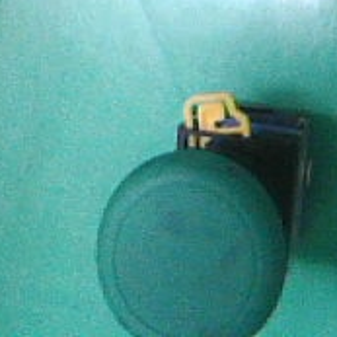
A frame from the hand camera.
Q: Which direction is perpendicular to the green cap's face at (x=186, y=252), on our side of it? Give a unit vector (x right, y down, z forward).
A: x=-0.17, y=0.17, z=-0.97
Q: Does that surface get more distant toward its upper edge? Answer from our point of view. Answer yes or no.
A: No
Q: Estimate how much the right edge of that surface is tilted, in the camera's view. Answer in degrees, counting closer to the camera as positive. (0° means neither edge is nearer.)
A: 9
